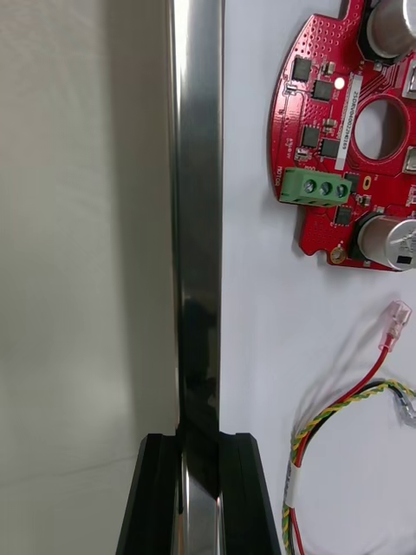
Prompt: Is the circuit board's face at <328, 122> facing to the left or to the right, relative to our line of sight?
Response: to the right

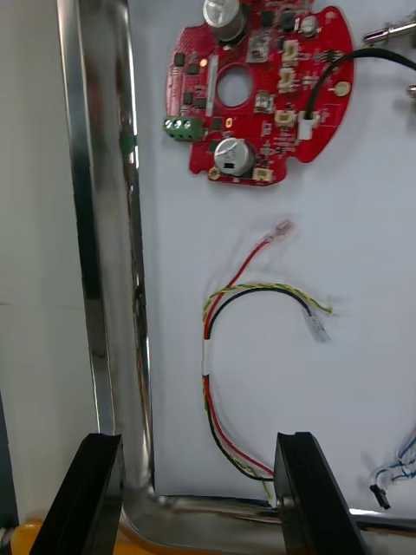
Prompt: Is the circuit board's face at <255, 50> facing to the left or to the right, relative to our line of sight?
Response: to the left

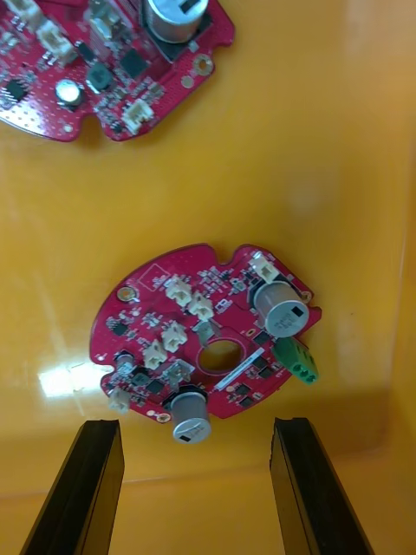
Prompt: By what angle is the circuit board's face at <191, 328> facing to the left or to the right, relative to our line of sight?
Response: 10° to the right

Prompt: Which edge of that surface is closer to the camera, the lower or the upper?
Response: the upper edge

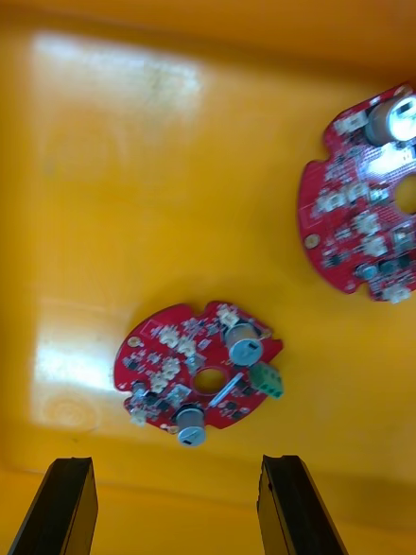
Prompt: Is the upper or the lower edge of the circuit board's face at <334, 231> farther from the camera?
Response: the lower edge

